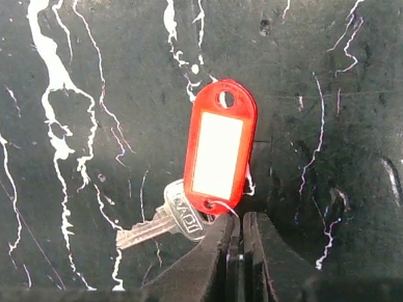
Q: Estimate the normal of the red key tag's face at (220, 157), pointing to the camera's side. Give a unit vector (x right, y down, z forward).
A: x=-0.40, y=0.24, z=-0.88
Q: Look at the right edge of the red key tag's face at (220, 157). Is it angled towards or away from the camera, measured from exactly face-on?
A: towards
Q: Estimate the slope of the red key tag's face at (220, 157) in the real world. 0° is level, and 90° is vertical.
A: 4 deg
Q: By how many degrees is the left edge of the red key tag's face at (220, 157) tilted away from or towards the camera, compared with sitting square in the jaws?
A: 19 deg away
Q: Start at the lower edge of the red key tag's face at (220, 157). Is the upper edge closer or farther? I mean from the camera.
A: closer
